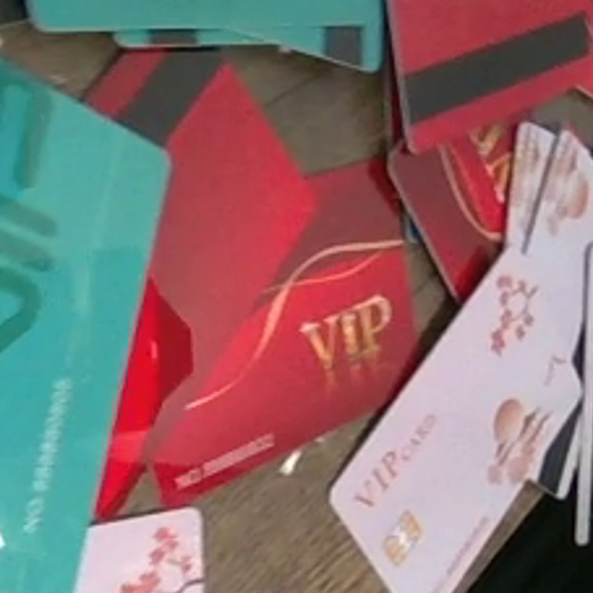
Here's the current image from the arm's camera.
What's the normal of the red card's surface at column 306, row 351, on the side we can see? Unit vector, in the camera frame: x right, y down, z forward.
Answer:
[0.75, -0.04, -0.66]
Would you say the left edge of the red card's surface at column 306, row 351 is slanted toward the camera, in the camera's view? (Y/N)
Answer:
Y
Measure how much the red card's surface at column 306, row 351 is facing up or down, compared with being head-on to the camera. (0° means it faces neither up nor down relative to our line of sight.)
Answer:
0°
